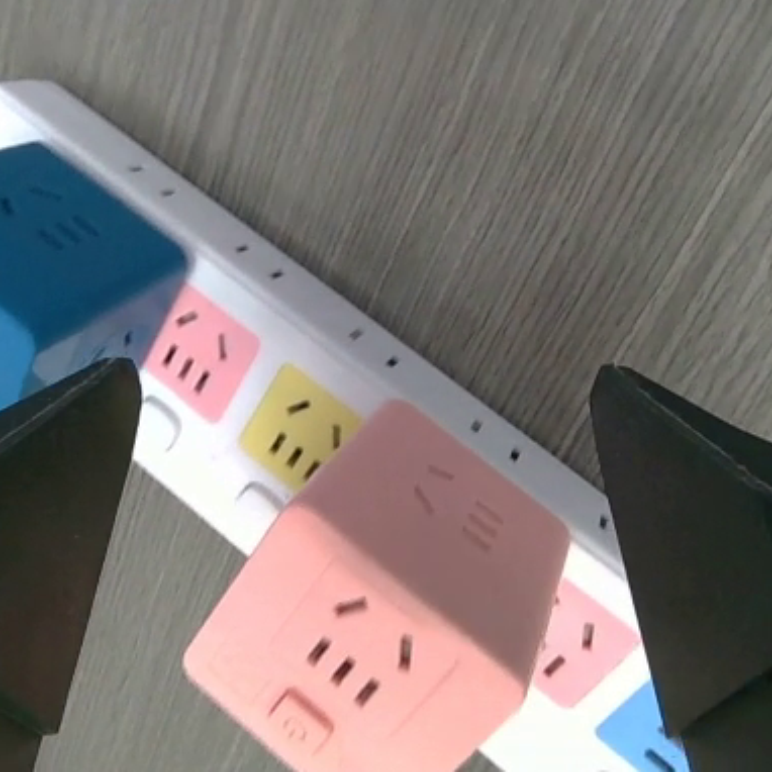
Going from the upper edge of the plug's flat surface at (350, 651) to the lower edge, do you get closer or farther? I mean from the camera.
farther

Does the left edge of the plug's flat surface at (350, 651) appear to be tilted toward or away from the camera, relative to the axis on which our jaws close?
away

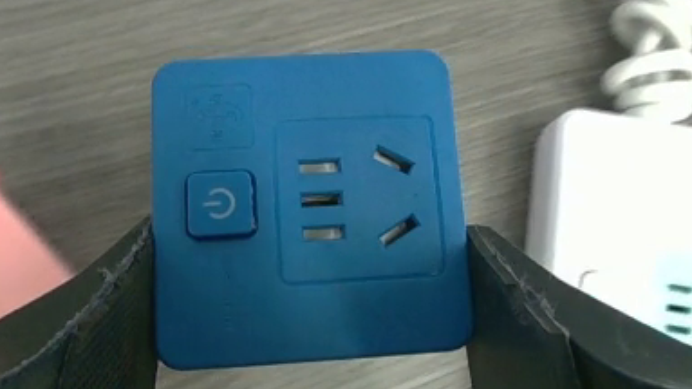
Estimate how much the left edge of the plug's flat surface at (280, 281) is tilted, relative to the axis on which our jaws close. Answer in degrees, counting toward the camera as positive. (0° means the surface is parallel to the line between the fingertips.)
4

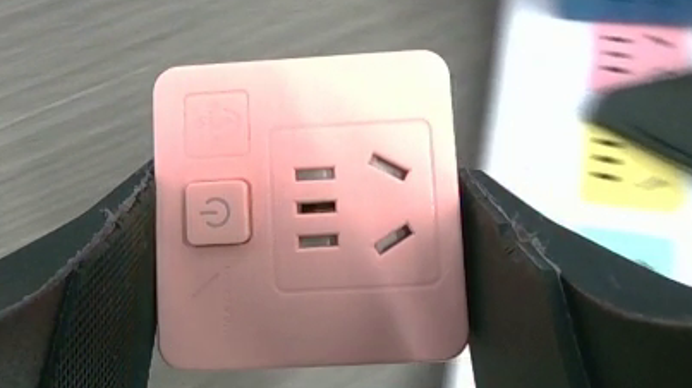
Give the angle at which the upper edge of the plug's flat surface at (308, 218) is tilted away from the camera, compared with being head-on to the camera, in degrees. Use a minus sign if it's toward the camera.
0

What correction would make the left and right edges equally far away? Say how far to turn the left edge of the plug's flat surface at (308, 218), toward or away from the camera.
turn it 4° toward the camera

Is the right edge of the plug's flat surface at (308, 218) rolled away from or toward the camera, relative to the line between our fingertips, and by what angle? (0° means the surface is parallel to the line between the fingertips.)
2° toward

